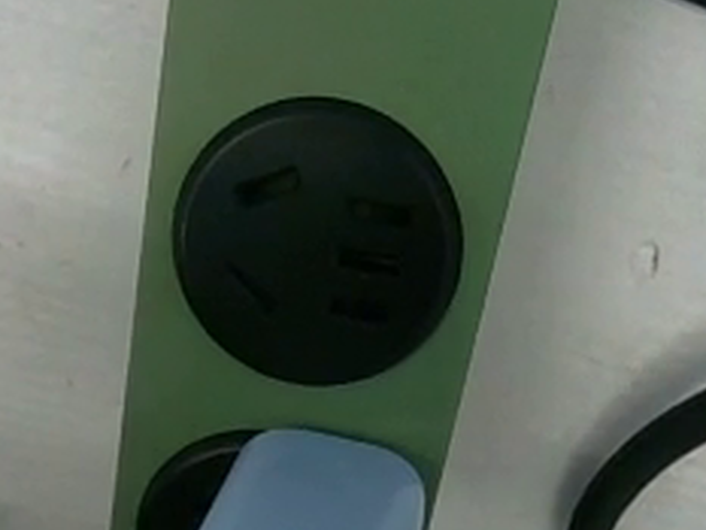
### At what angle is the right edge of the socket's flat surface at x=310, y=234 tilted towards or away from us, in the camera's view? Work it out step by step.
Normal (right, down, forward): (-0.09, 0.24, -0.97)
Result: Towards us by 7 degrees

